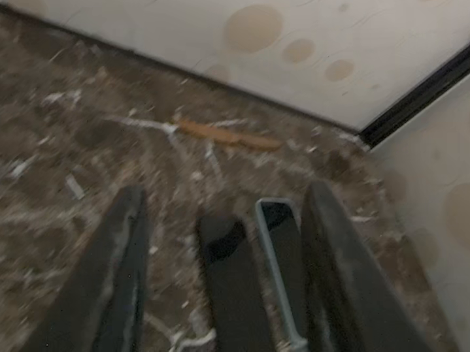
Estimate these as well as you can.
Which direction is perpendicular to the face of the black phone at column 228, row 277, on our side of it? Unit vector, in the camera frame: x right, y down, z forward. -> (0.64, -0.44, -0.63)
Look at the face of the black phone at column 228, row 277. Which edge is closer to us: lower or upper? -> the lower edge
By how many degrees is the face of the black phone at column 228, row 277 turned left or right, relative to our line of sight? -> right by 42°
